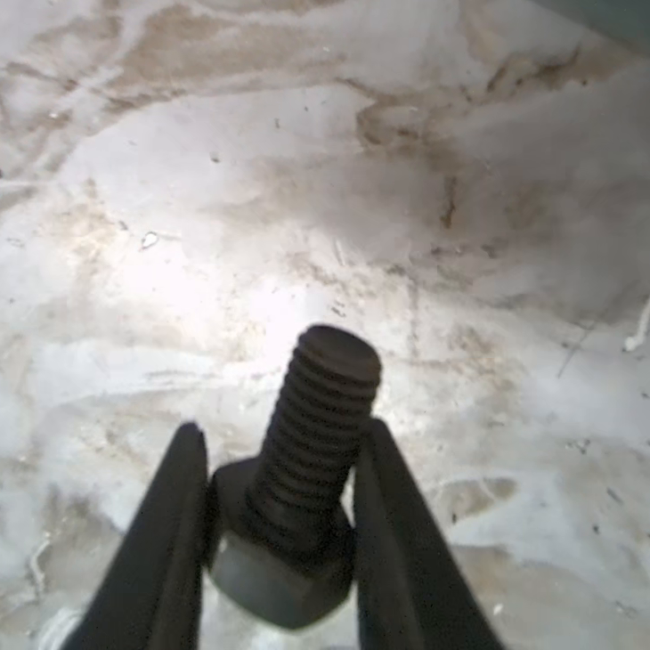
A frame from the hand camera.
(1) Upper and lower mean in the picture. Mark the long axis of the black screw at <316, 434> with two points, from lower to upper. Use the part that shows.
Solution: <273, 548> and <353, 334>
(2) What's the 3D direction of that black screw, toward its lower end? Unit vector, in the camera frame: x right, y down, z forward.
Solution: x=-0.38, y=0.89, z=0.23
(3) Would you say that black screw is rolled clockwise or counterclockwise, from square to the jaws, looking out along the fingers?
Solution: clockwise
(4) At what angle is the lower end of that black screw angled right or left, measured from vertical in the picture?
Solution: 20 degrees left
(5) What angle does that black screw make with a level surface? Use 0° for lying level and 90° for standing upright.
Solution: 15 degrees
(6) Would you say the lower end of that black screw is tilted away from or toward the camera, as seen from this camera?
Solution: away from the camera
